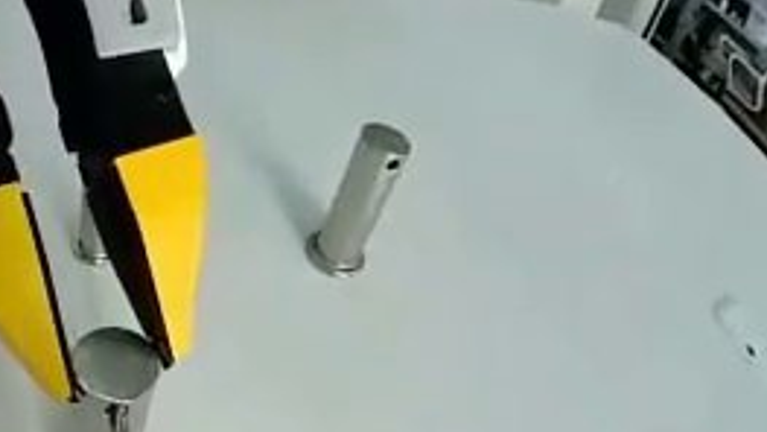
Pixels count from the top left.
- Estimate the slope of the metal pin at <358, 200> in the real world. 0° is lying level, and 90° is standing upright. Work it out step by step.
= Ends: upper <388, 127>; lower <326, 272>
Axis, lower to upper (right, down, forward): [0.36, -0.73, -0.58]
Up: [0.37, -0.72, -0.58]
Result: 89°.
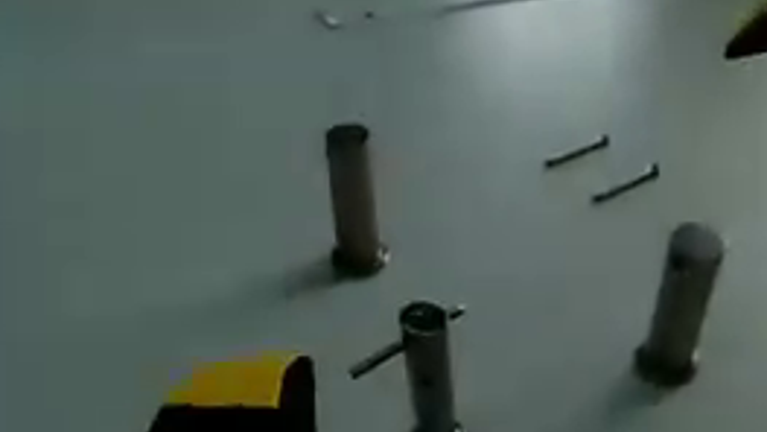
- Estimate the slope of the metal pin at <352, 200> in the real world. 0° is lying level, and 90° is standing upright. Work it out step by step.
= Ends: upper <346, 124>; lower <362, 276>
Axis, lower to upper (right, down, forward): [-0.06, -0.80, -0.60]
Up: [-0.05, -0.80, -0.60]
Result: 90°.
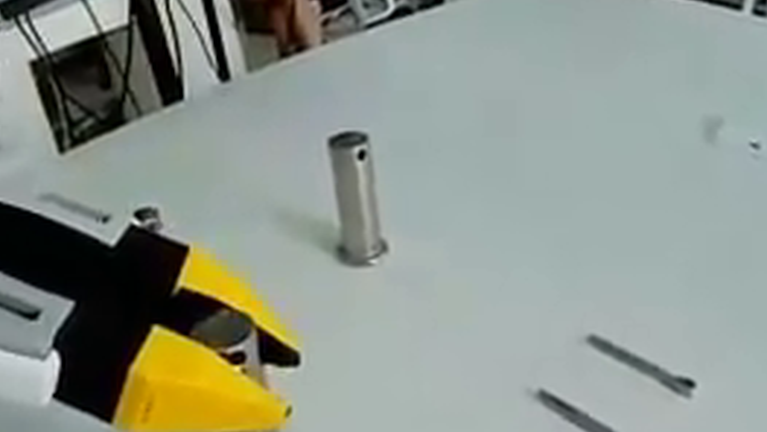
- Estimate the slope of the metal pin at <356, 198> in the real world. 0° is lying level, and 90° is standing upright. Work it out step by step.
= Ends: upper <346, 132>; lower <364, 264>
Axis, lower to upper (right, down, forward): [-0.08, -0.87, -0.49]
Up: [-0.07, -0.86, -0.50]
Result: 89°.
